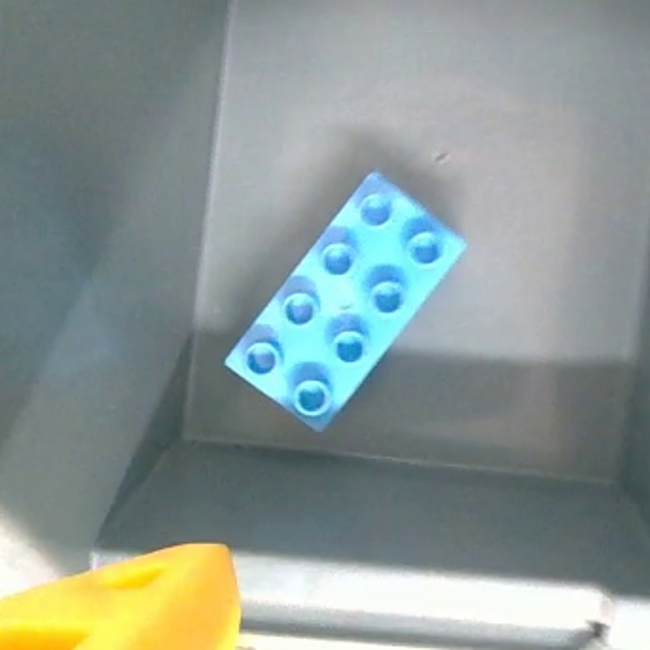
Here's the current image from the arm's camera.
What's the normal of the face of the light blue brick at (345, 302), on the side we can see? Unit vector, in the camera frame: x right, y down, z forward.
(-0.09, 0.07, -0.99)

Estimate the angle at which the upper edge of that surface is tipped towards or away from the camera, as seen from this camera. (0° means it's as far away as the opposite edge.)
2 degrees towards.

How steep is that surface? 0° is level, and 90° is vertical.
3 degrees.

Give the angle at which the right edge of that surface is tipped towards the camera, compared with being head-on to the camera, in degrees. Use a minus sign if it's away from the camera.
4

